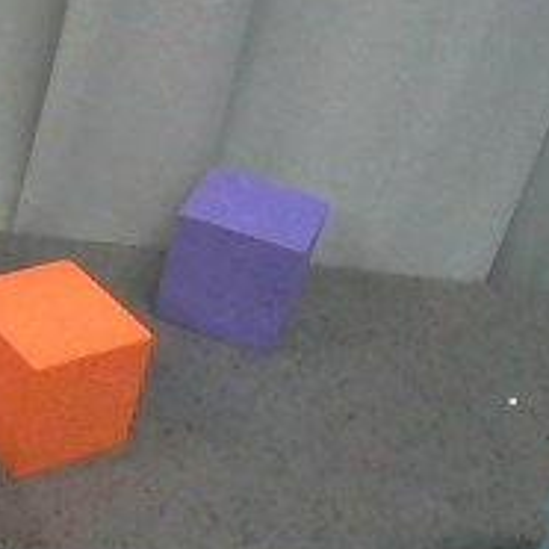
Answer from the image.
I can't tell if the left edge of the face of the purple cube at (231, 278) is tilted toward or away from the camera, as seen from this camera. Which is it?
Away.
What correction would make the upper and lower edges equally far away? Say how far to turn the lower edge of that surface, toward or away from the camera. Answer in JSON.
{"turn": "toward", "degrees": 28}
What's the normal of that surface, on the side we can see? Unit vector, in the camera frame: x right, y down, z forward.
(-0.26, 0.45, -0.85)
